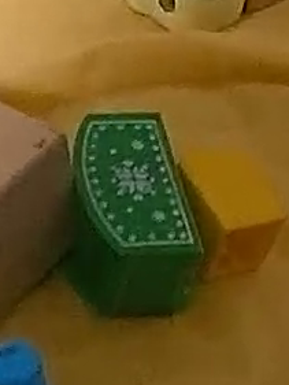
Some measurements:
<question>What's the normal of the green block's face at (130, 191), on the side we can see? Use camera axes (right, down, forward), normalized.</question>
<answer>(0.22, -0.64, -0.74)</answer>
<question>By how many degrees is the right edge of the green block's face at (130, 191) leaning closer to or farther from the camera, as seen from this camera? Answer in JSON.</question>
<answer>{"direction": "farther", "degrees": 16}</answer>
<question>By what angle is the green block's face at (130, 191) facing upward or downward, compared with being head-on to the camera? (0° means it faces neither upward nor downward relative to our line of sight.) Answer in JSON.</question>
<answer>{"direction": "up", "degrees": 41}</answer>
